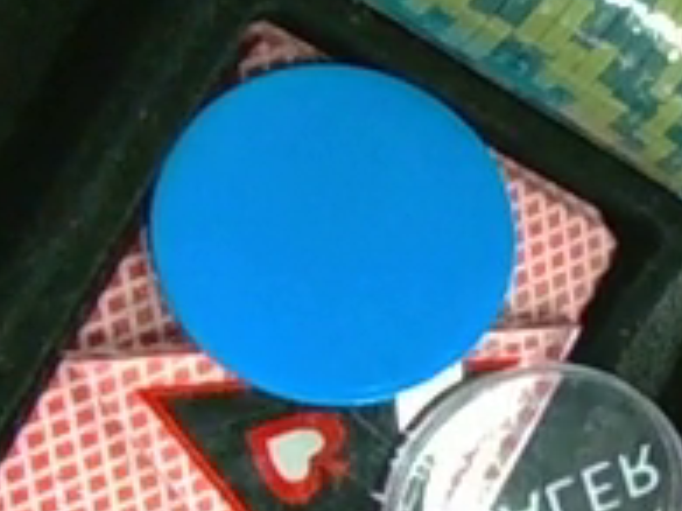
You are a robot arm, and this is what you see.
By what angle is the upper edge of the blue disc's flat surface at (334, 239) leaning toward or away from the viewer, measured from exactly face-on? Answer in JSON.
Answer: {"direction": "none", "degrees": 0}
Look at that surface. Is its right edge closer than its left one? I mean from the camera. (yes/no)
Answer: no
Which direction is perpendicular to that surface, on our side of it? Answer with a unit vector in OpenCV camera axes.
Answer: x=0.17, y=0.01, z=-0.99
